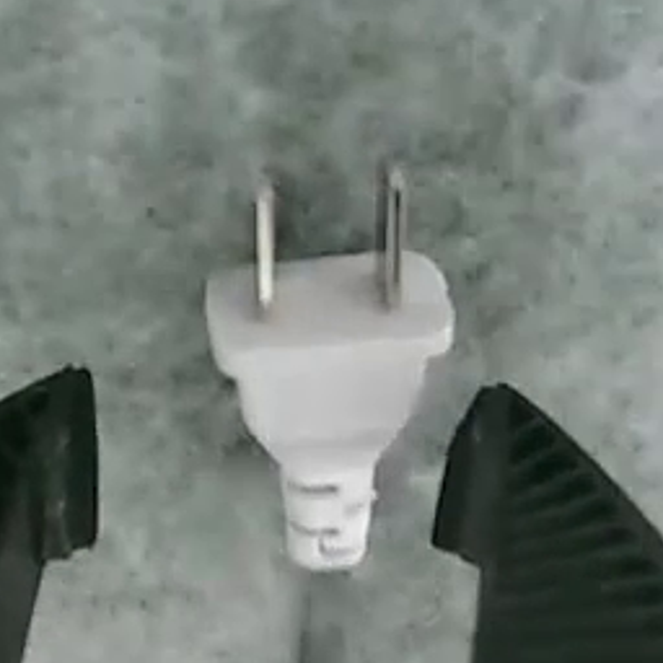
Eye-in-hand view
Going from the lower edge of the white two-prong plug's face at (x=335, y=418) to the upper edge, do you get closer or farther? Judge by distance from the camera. Closer.
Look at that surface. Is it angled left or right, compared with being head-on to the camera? Right.
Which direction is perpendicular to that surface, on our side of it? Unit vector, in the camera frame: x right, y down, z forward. x=0.22, y=0.62, z=-0.75
